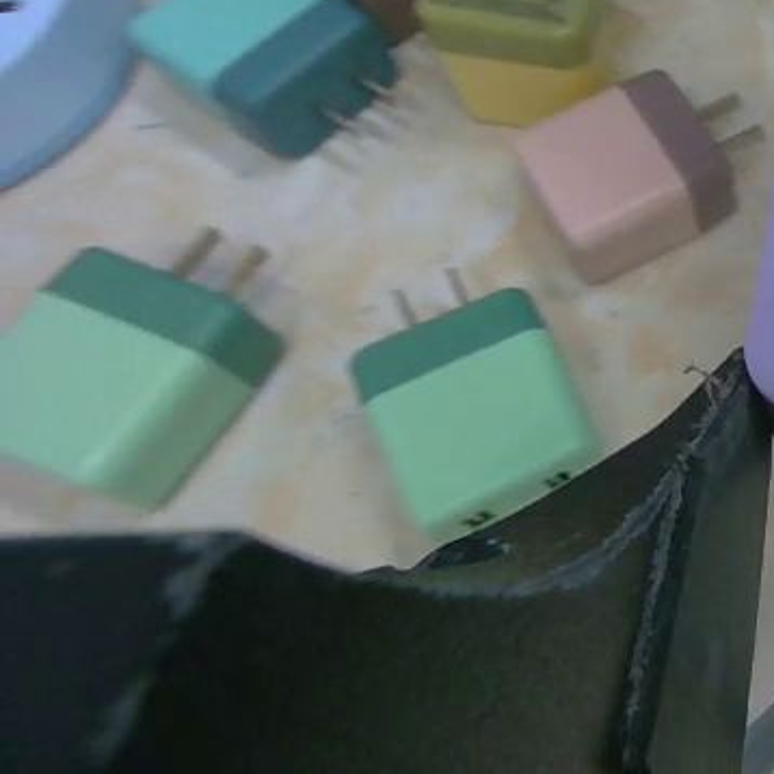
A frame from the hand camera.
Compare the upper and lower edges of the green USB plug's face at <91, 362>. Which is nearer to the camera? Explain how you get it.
Normal (right, down, forward): [-0.32, -0.31, -0.90]
Result: The lower edge

